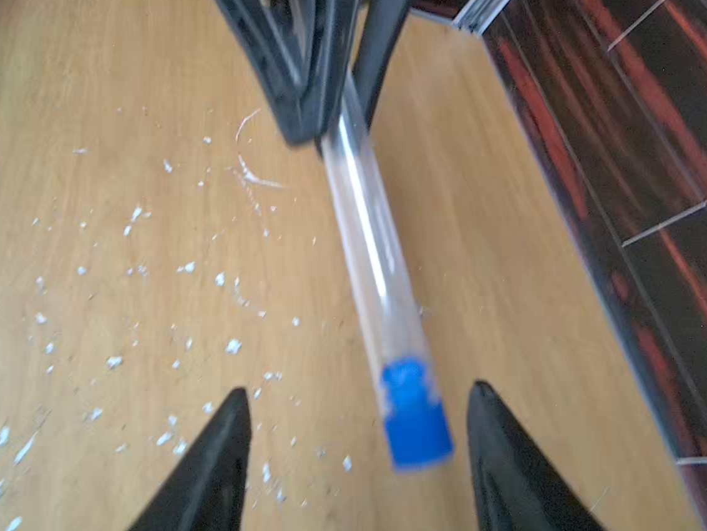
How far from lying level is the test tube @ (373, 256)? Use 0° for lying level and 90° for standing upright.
5°

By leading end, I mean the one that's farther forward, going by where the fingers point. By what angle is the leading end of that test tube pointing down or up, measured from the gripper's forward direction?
up by 40°

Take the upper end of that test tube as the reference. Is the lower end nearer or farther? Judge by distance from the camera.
nearer

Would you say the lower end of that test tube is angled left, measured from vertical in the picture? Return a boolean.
false

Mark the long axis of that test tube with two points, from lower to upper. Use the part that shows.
(425, 466) and (330, 80)

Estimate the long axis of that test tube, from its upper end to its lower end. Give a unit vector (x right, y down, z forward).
x=0.23, y=0.95, z=-0.19

